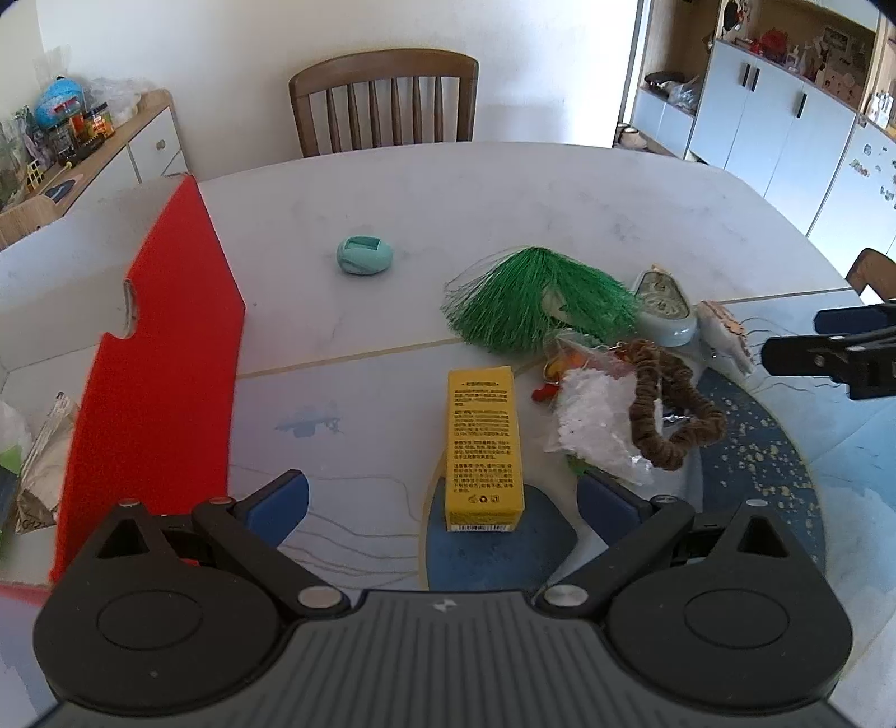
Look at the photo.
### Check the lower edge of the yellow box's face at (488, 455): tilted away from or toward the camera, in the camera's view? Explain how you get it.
Normal (right, down, forward): (0.02, -0.62, -0.78)
Result: Toward.

